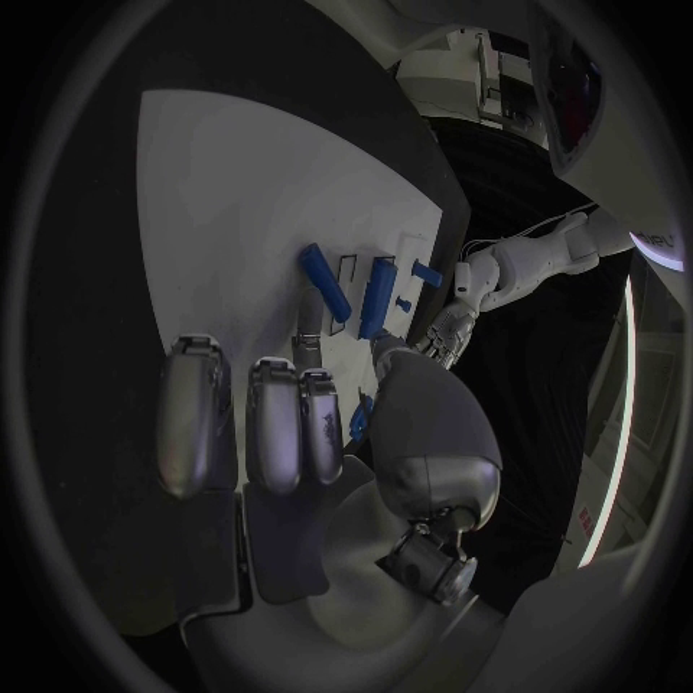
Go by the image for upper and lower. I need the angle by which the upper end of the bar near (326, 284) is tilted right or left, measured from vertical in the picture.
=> 32° left.
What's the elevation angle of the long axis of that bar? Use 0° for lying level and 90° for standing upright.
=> 15°.
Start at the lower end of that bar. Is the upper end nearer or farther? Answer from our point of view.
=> Nearer.
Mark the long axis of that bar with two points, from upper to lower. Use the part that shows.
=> (304, 249) and (347, 319)
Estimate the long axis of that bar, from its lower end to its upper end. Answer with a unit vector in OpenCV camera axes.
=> (-0.47, -0.54, -0.70)
